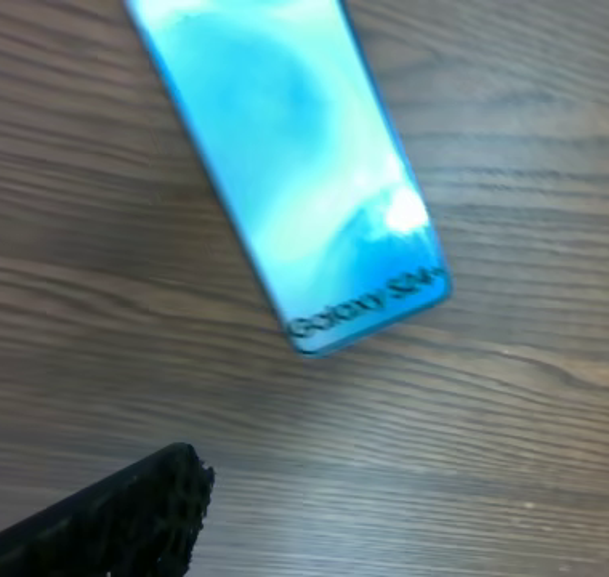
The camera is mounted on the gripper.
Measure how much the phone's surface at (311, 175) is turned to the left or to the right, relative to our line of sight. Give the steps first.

Normal (right, down, forward): [-0.08, 0.21, -0.97]
Result: To the left by 4 degrees

